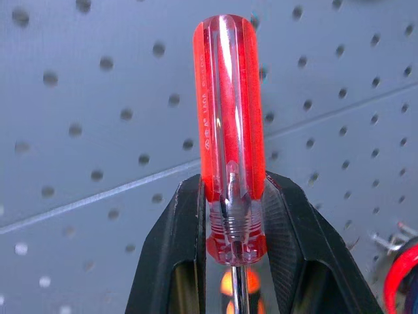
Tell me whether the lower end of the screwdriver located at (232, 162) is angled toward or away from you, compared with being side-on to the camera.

Away from me.

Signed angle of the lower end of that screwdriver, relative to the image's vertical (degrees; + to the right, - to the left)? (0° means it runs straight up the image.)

3

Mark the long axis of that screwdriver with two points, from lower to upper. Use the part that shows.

(240, 313) and (224, 14)

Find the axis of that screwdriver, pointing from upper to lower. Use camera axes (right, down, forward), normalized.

x=0.06, y=0.99, z=0.09

